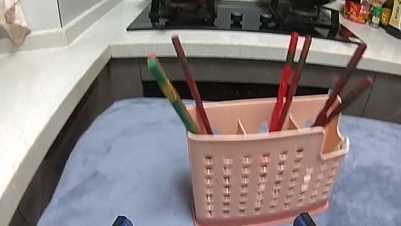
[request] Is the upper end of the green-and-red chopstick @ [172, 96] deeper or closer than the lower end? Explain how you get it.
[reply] Ends: upper [148, 57]; lower [196, 134]
Axis, lower to upper (right, down, forward): x=-0.39, y=-0.70, z=-0.60
Result: Closer
